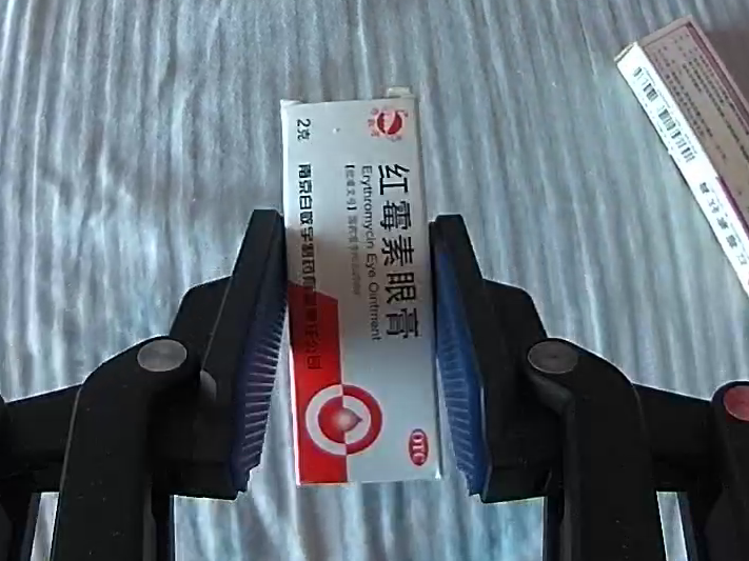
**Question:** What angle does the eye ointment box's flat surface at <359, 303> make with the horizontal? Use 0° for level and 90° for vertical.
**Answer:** 6 degrees

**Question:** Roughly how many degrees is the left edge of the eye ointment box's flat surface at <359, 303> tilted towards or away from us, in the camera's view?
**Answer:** Away by 3 degrees

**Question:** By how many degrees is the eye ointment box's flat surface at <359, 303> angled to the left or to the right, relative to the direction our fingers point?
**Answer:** Left by 4 degrees

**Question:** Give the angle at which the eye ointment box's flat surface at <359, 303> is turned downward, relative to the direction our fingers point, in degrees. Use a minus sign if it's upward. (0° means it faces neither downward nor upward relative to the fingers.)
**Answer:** -35

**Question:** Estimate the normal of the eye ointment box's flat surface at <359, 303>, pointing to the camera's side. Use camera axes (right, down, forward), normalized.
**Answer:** x=-0.02, y=-0.01, z=-1.00

